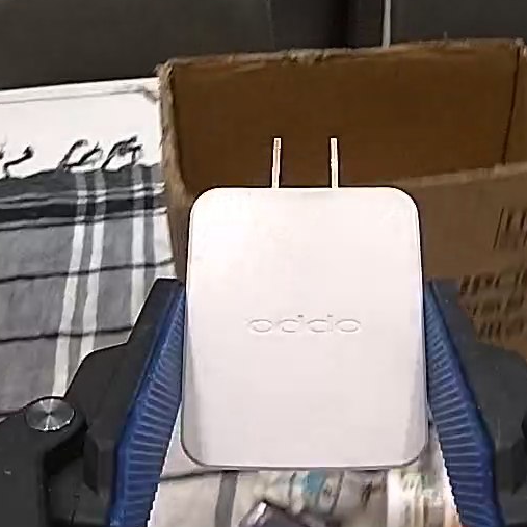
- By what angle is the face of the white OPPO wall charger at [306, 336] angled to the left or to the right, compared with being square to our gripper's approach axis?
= 0°.
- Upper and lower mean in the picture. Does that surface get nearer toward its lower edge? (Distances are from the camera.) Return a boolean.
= True
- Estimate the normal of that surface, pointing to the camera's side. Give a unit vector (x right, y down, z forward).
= (-0.04, -0.26, -0.97)
